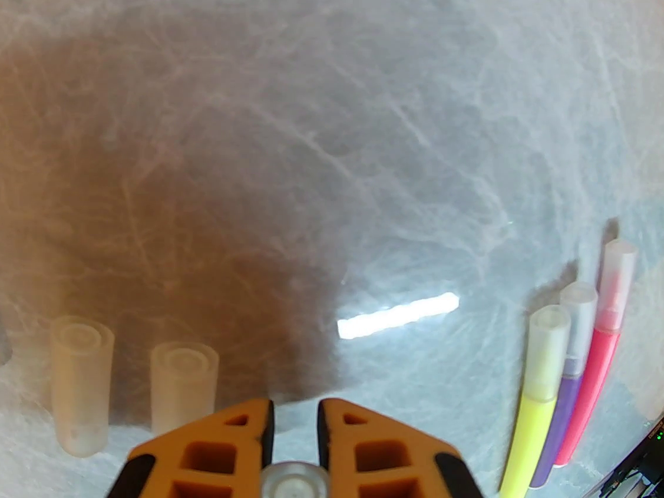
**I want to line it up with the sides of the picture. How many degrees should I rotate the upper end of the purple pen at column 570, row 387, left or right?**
Turn it left by 14 degrees.

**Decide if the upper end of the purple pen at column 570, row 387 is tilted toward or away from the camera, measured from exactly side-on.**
Toward.

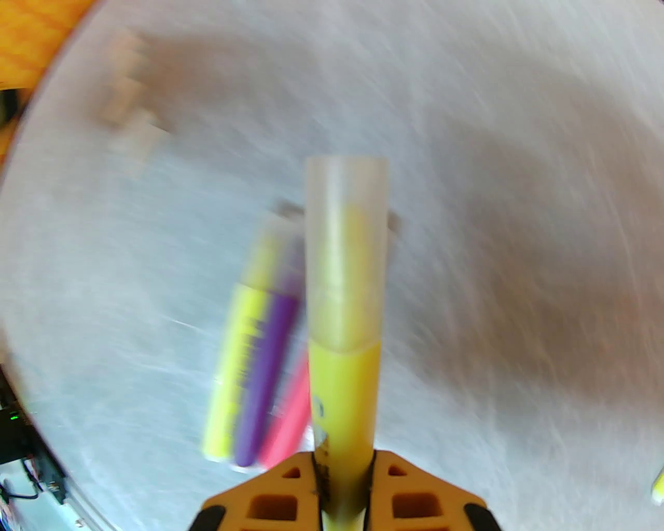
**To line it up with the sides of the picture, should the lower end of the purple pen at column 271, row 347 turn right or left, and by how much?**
Turn it right by 15 degrees.

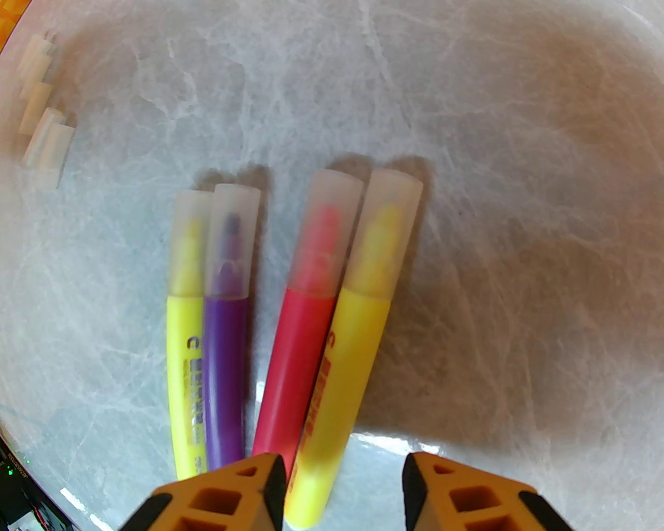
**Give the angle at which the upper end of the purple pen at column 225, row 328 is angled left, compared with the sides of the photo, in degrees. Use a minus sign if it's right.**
-2

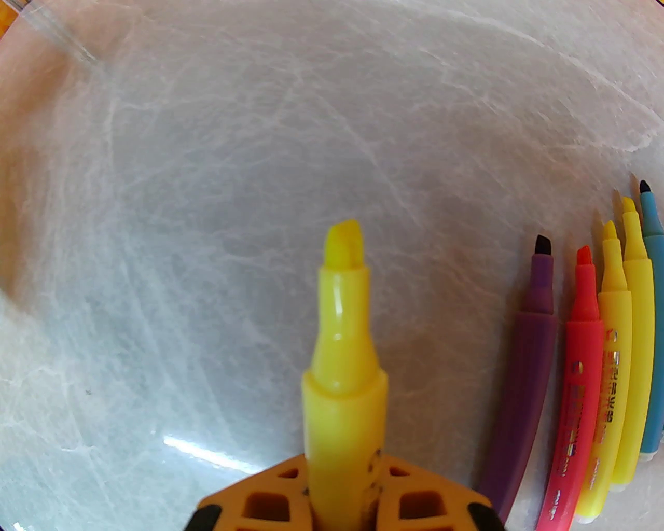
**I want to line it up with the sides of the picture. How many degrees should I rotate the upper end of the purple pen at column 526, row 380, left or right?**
Turn it left by 11 degrees.

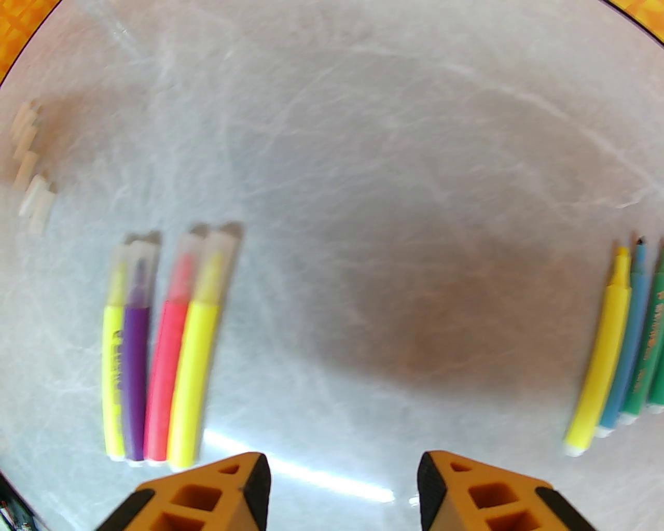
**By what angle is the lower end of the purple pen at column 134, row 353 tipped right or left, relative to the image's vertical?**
Left by 2 degrees.

